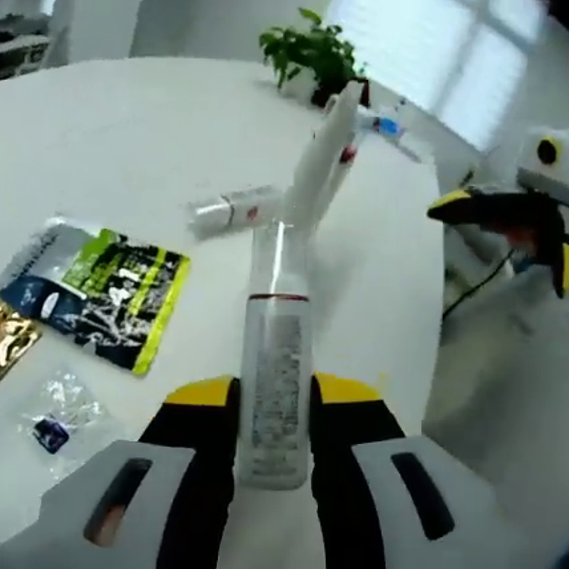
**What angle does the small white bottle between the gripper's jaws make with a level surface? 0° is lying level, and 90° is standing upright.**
15°

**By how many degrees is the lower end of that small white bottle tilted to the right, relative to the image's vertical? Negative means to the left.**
-3

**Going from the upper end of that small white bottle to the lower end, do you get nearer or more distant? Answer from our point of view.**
nearer

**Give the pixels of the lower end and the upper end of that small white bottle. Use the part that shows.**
(268, 488) and (280, 221)

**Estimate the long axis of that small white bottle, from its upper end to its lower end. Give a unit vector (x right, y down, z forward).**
(-0.02, 0.91, -0.40)

